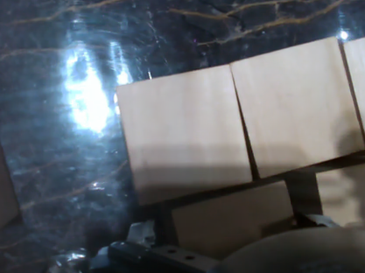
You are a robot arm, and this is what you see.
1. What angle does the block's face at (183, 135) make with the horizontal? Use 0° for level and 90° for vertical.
0°
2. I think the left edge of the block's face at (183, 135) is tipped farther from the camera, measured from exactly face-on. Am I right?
no
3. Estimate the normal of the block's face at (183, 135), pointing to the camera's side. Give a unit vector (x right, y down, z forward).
(0.16, -0.01, -0.99)
